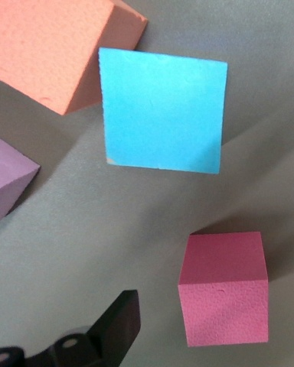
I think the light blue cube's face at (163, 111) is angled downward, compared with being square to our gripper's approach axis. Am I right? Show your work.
Normal (right, down, forward): [-0.25, 0.39, -0.89]
Fingers: [0.31, -0.11, 0.94]
Result: yes
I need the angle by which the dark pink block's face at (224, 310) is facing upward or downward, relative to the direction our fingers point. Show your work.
Normal (right, down, forward): [-0.27, 0.38, -0.89]
Fingers: [0.31, -0.11, 0.94]
Result: down by 16°
